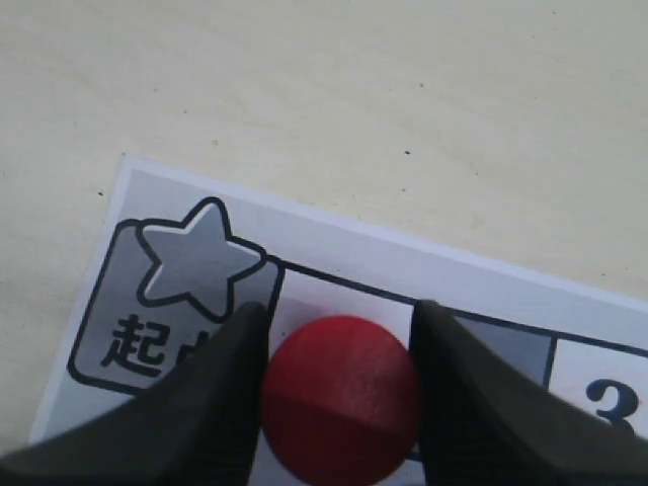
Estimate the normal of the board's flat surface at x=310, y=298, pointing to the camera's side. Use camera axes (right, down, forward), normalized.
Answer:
x=0.13, y=-0.11, z=-0.98
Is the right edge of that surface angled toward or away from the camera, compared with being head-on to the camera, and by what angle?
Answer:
6° away
